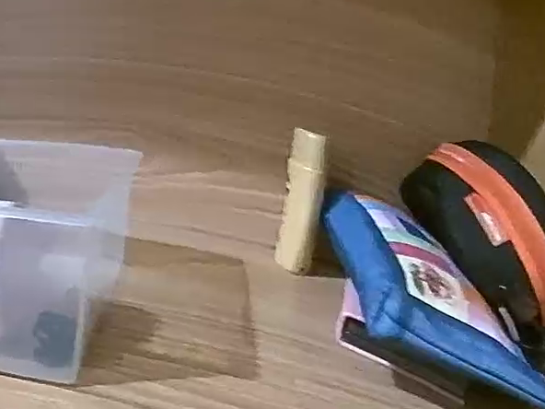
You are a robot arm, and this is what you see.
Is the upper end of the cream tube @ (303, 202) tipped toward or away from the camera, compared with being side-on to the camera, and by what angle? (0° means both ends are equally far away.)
toward the camera by 13°
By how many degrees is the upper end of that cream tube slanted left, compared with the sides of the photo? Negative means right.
-7
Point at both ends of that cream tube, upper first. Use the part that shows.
(310, 130) and (292, 273)
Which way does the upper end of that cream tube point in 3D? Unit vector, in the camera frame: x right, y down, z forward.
[0.17, -0.96, -0.24]
